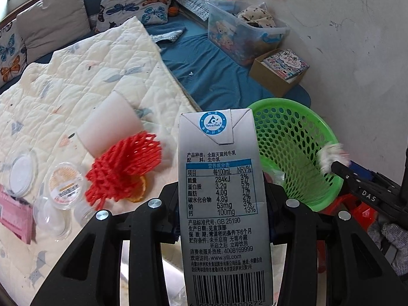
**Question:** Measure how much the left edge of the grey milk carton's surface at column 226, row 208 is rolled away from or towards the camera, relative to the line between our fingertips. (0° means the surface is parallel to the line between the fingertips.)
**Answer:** 3 degrees away.

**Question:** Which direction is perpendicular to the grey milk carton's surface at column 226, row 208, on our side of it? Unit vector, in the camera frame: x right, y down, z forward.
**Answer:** x=-0.12, y=-0.27, z=-0.95

